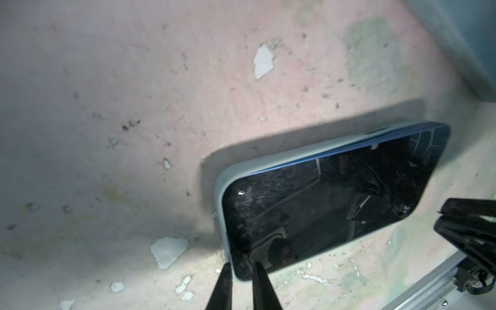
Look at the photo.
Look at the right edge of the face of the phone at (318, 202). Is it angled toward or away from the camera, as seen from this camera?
Away
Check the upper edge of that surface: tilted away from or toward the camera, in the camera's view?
Toward
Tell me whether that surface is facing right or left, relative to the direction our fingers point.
Right
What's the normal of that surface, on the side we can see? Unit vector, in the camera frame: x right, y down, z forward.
[0.31, 0.29, -0.90]
